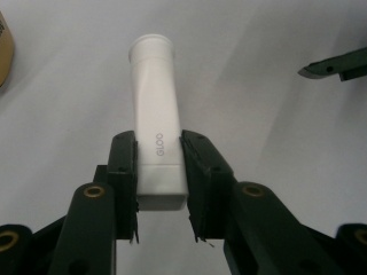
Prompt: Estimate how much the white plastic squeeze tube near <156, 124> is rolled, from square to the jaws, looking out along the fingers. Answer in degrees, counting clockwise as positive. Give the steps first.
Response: Ends: upper <147, 34>; lower <166, 210>
Axis, lower to upper (right, down, forward): (-0.14, -0.90, 0.41)
Fingers: (-0.19, -0.30, 0.93)
Result: -4

